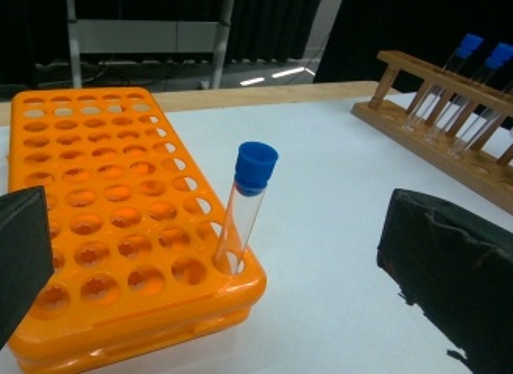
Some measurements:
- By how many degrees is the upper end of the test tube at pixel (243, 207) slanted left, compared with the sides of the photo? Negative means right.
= -17
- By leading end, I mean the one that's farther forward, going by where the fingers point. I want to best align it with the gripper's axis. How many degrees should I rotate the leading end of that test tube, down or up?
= Turn it 68° up
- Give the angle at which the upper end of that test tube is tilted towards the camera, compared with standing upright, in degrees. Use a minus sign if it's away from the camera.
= 1
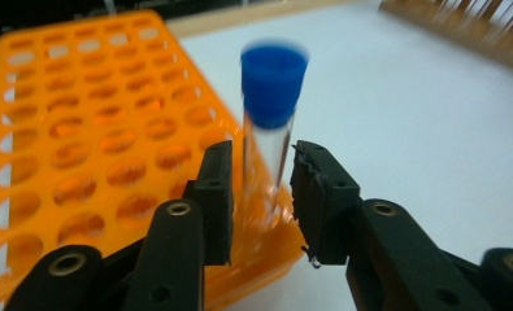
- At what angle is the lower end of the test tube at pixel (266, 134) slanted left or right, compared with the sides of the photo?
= 4° left
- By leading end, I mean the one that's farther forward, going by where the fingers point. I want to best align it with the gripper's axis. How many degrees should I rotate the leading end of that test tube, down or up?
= Turn it 59° up
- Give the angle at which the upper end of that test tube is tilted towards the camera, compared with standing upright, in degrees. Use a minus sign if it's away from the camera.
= 0
